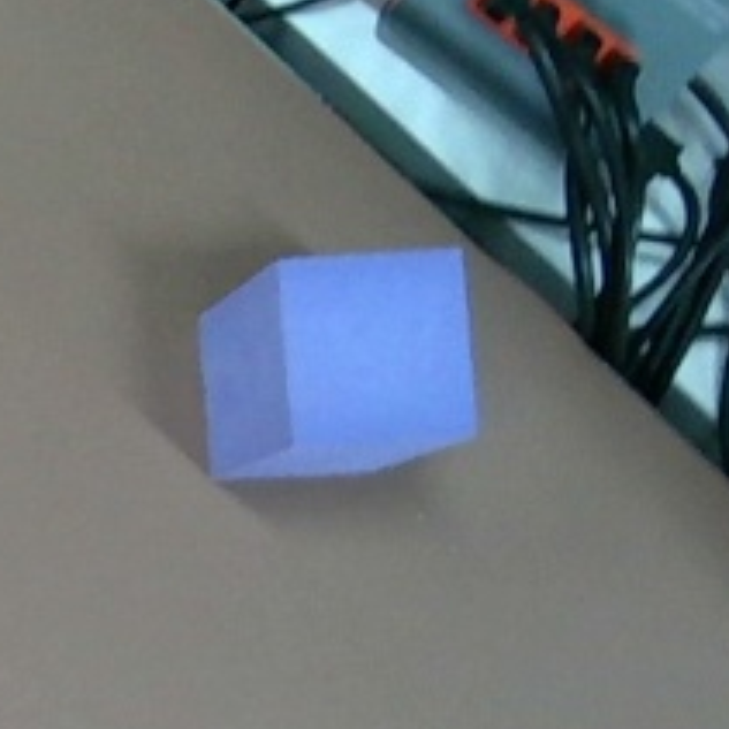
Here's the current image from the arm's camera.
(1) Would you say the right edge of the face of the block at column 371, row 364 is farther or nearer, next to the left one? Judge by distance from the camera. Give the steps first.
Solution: Normal (right, down, forward): (0.47, -0.22, -0.85)
Result: Farther
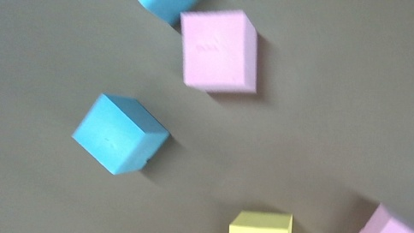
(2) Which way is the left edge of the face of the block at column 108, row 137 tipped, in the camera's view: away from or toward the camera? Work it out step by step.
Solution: Normal (right, down, forward): (-0.28, -0.03, -0.96)
Result: Away from the camera
